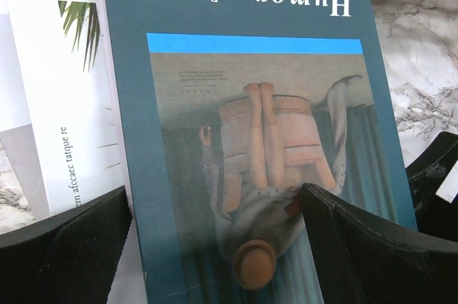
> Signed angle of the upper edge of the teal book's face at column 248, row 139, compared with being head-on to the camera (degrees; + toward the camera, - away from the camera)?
-10
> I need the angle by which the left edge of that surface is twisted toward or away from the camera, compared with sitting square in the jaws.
Toward the camera by 18 degrees.
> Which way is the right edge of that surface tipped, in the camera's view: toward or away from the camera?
Away from the camera.
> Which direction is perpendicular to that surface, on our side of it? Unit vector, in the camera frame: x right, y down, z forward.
[0.32, -0.11, -0.94]
